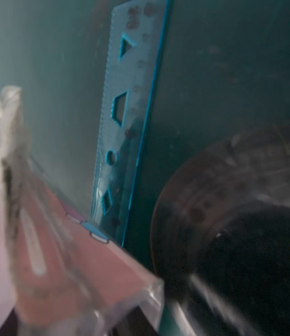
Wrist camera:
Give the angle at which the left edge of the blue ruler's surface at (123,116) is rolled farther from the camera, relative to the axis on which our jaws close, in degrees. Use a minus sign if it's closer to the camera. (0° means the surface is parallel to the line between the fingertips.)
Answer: 55
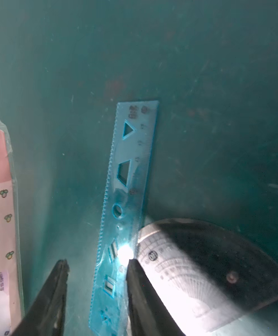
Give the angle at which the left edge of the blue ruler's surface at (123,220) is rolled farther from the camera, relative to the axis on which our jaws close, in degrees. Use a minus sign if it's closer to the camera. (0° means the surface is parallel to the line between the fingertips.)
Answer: 38
